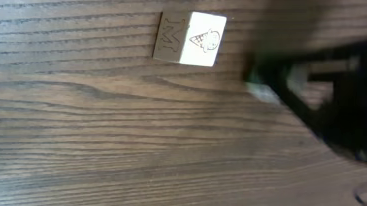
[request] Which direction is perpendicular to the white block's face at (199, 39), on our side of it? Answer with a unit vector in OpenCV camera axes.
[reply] [0.64, 0.24, -0.73]
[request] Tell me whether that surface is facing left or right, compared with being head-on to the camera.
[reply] Right.
